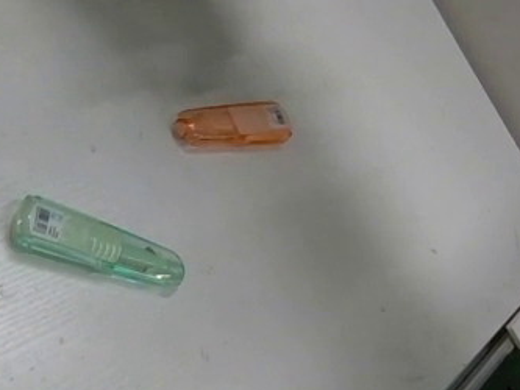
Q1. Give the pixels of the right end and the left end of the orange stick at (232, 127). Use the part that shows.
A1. (291, 124) and (172, 130)

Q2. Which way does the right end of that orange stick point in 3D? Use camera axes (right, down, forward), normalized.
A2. (0.80, -0.10, 0.59)

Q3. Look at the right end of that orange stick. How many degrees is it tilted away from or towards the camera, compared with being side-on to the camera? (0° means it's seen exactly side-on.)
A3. 35° away from the camera

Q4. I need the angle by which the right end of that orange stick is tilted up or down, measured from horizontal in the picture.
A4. 3° up

